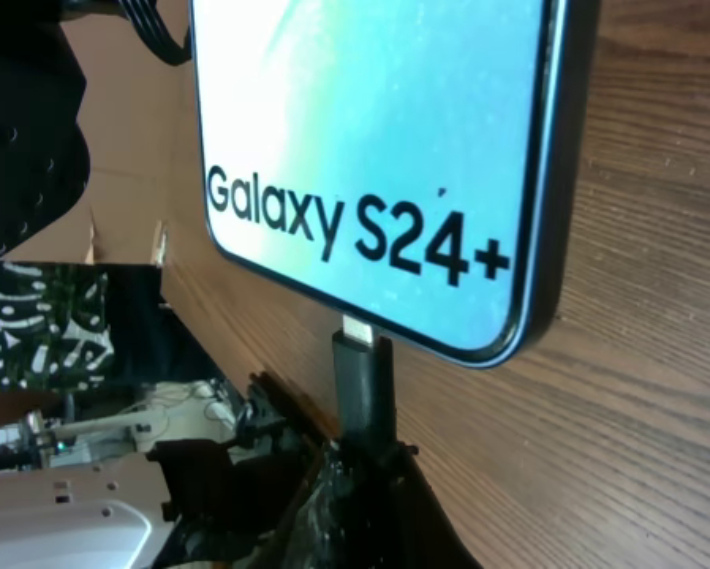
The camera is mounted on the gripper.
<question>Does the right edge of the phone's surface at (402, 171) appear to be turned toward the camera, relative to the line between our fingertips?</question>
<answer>Yep.</answer>
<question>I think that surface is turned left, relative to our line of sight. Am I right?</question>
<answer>Yep.</answer>
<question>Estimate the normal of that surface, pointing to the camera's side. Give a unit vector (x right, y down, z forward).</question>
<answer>[-0.74, 0.14, -0.66]</answer>
